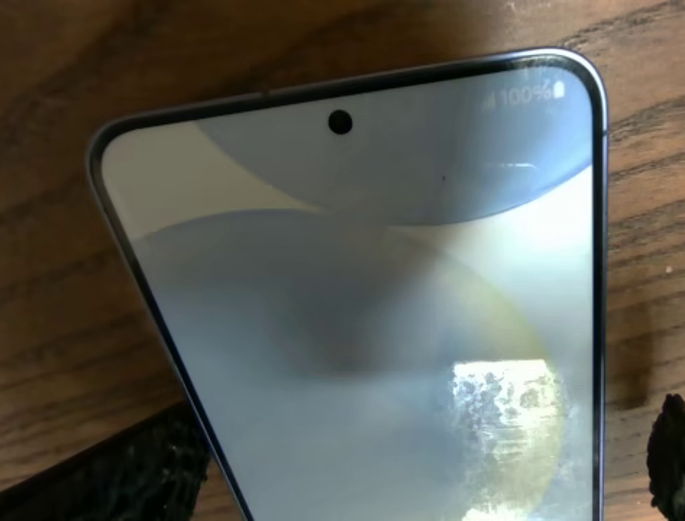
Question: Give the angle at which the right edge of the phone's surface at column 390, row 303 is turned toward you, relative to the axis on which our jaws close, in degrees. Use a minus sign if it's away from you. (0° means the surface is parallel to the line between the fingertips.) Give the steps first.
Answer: Normal (right, down, forward): x=-0.13, y=0.39, z=-0.91
Line between the fingertips: x=0.98, y=0.01, z=-0.19
Result: -3

